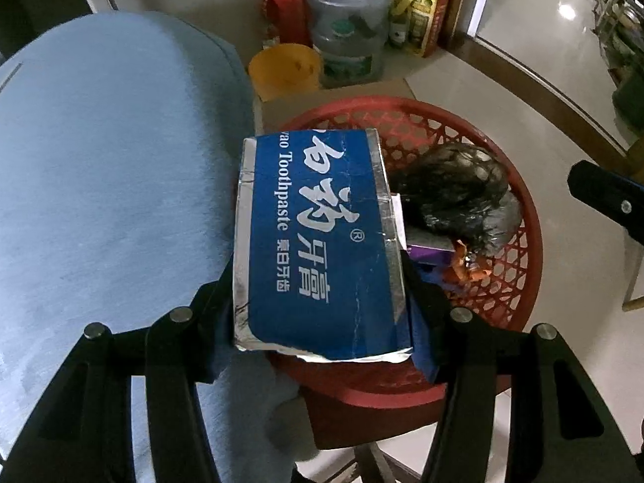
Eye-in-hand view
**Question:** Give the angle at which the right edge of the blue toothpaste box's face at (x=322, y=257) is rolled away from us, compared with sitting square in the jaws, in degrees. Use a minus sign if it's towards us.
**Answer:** 1

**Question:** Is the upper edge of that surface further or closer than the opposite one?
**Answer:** further

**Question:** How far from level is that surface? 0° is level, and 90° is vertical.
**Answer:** 6°

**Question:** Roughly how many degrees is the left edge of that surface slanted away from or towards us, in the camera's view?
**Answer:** towards by 3°

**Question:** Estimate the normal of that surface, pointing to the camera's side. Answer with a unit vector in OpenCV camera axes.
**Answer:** [0.05, -0.34, -0.94]

